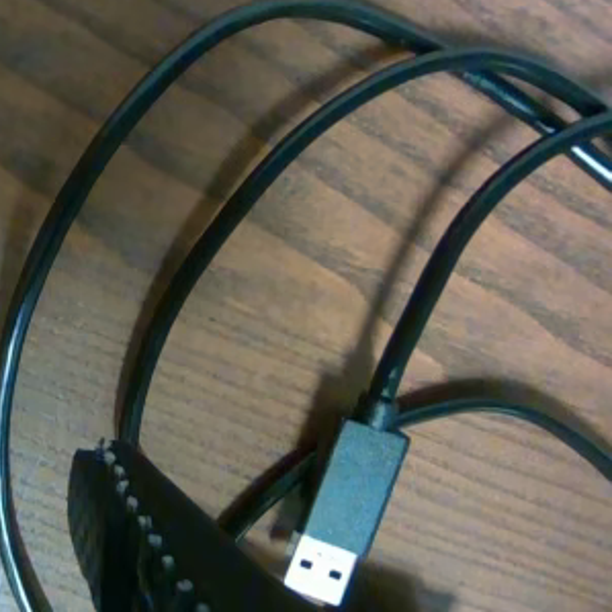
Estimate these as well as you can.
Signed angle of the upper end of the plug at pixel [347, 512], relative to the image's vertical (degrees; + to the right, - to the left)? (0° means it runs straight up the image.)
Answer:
21
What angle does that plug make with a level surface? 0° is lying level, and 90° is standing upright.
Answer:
1 deg.
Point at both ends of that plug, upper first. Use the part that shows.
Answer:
[380, 425] and [313, 602]
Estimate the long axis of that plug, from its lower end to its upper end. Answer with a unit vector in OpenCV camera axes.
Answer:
(0.31, -0.95, -0.06)
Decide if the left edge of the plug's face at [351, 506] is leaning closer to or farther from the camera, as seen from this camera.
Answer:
Closer.
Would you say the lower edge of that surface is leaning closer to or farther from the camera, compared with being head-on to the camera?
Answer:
Farther.
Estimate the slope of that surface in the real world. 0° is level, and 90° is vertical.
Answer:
7 deg.
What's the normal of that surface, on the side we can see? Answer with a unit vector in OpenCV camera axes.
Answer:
(0.44, 0.19, -0.87)
